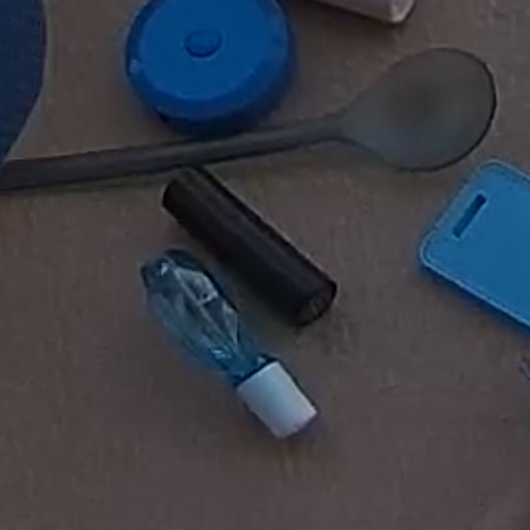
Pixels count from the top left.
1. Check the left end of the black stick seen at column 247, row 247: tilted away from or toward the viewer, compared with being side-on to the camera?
Away.
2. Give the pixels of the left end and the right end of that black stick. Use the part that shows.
column 171, row 177 and column 325, row 316
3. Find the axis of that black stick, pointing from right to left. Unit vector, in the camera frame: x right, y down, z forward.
x=-0.69, y=-0.64, z=0.34
